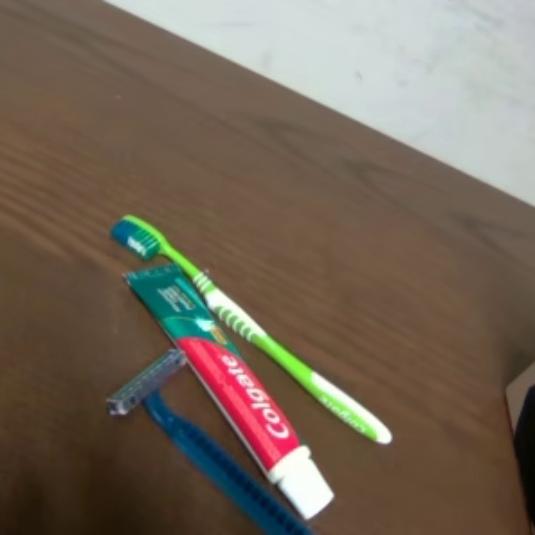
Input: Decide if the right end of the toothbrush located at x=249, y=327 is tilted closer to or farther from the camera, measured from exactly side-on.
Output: closer to the camera
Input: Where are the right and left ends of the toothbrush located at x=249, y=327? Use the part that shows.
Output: x=386, y=446 and x=122, y=216
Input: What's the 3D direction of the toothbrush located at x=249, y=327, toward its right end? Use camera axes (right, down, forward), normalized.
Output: (0.76, 0.62, -0.21)
